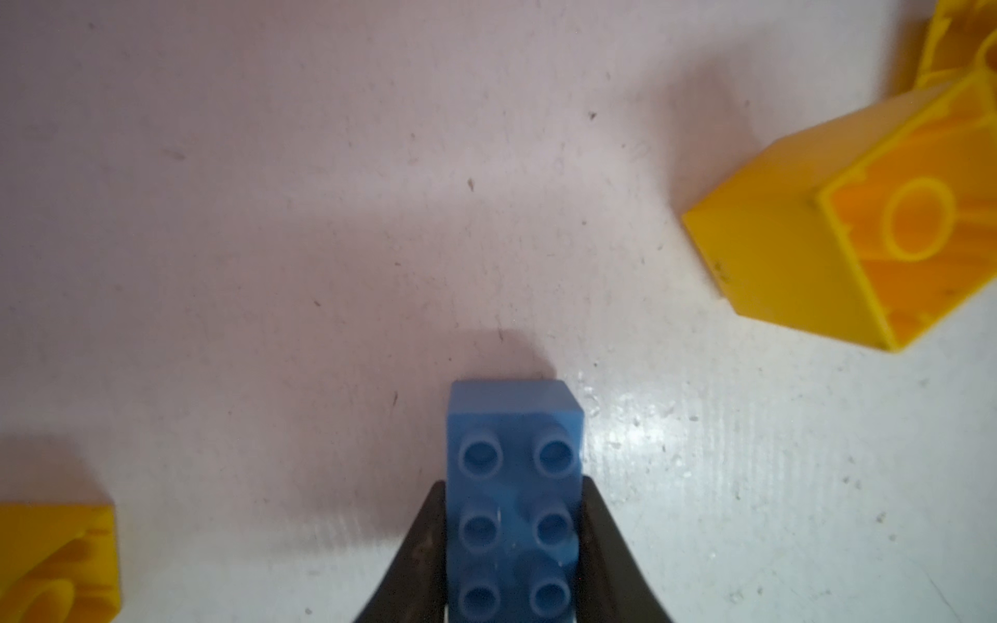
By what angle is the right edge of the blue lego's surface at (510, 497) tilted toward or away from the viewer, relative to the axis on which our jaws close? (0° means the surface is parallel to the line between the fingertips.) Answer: away by 3°
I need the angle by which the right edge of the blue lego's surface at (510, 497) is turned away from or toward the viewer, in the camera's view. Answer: away by 6°
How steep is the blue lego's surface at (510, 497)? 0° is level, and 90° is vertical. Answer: 6°
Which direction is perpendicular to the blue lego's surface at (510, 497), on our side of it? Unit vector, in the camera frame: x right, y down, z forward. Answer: x=0.05, y=0.06, z=-1.00
